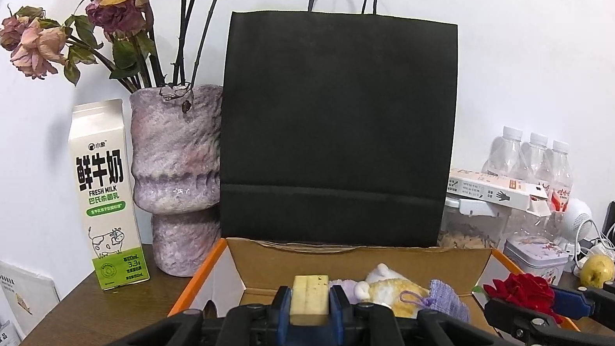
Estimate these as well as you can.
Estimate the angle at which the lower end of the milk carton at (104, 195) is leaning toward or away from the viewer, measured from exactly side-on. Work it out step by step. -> Ends: lower (126, 286); upper (95, 102)
Axis, upper to lower (right, down, forward): x=0.00, y=0.98, z=0.19
Result: Away by 12 degrees
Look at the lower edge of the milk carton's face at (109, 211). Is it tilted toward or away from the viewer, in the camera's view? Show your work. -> Normal (right, down, forward): x=0.58, y=0.17, z=-0.80
Result: Away
